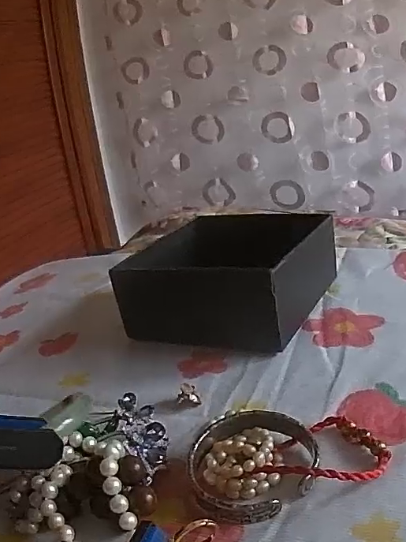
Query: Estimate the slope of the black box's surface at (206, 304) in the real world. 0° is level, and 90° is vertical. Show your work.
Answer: Normal (right, down, forward): (-0.49, 0.39, -0.78)
Up: (-0.18, -0.93, -0.33)
Result: 89°
